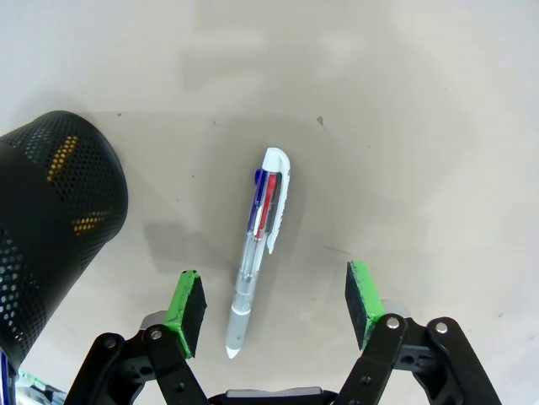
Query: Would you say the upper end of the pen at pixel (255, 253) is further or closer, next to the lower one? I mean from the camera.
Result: Closer
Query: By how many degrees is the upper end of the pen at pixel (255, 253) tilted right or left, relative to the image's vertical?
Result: Right by 14 degrees
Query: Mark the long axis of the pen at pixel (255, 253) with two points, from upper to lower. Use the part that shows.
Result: (281, 149) and (228, 357)
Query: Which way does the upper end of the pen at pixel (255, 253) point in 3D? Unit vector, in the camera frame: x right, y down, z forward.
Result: (0.22, -0.87, -0.44)
